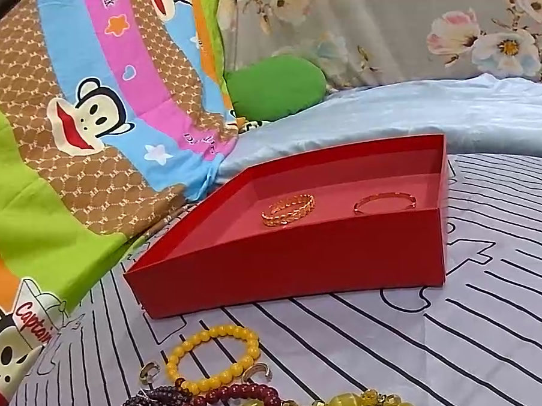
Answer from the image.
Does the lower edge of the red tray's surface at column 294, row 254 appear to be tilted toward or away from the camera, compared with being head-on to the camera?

Away from the camera.

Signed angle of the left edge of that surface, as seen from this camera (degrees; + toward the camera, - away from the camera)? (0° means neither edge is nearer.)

-21

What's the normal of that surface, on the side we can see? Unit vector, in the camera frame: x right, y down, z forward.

[-0.35, 0.43, -0.83]

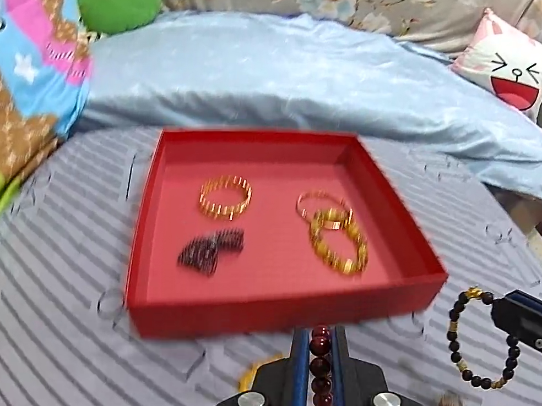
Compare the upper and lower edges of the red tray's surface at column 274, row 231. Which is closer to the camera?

The lower edge.

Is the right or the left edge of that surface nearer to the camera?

The left edge.

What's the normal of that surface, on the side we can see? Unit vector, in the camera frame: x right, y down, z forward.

[0.10, -0.78, -0.62]

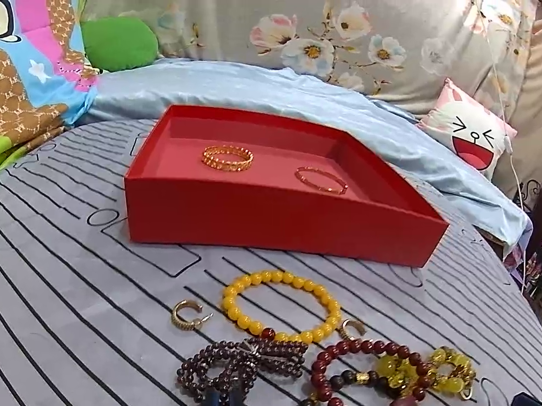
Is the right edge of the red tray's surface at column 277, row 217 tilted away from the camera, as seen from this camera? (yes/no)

Yes.

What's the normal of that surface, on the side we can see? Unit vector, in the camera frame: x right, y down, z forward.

[0.15, 0.54, -0.83]

